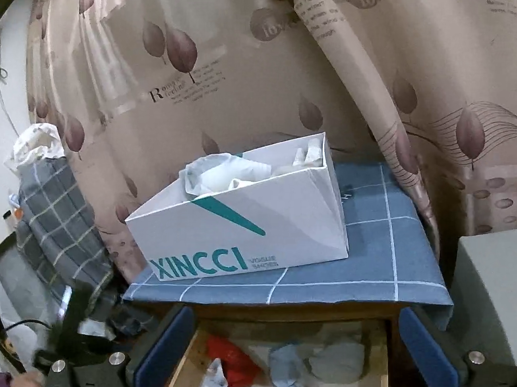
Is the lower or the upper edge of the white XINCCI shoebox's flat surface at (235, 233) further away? lower
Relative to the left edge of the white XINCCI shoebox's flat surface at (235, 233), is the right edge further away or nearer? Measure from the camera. nearer
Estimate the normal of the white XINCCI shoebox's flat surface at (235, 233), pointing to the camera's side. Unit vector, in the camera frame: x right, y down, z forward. (-0.24, 0.42, -0.87)
